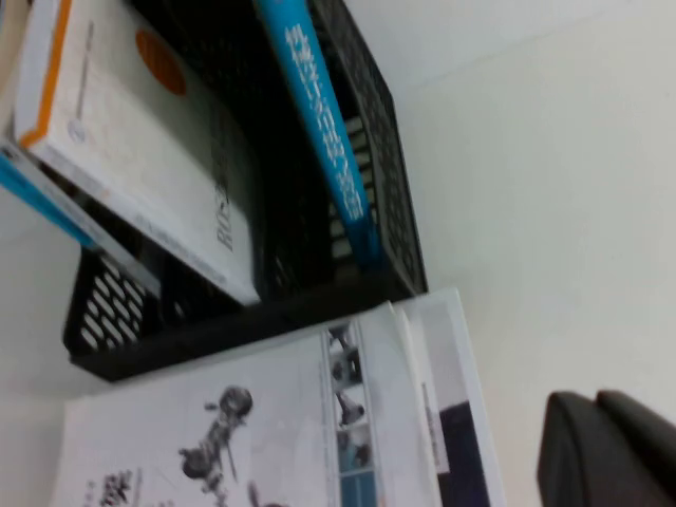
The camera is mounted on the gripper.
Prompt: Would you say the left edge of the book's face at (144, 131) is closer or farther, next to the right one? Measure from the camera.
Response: Closer

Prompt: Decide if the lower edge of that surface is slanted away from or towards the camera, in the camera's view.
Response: Towards

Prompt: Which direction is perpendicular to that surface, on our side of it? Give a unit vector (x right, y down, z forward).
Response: [0.88, -0.33, -0.34]

